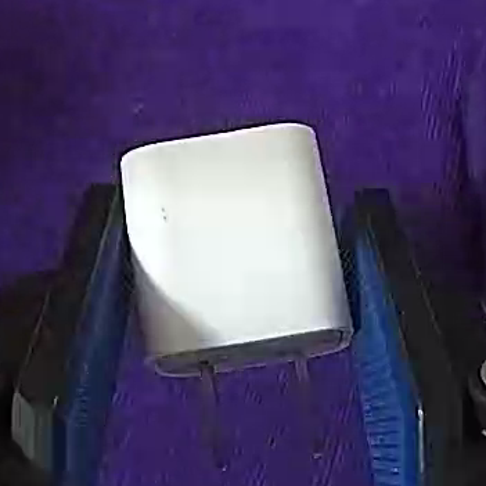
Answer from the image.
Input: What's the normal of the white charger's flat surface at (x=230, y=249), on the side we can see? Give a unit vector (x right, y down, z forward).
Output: [-0.11, -0.21, -0.97]
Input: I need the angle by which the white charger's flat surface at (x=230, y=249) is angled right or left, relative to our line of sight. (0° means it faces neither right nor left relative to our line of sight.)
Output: 7 deg left
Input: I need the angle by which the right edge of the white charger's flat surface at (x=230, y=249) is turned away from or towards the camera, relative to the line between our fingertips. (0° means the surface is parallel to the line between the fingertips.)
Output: 7 deg towards
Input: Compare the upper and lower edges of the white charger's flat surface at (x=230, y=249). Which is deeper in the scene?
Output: upper
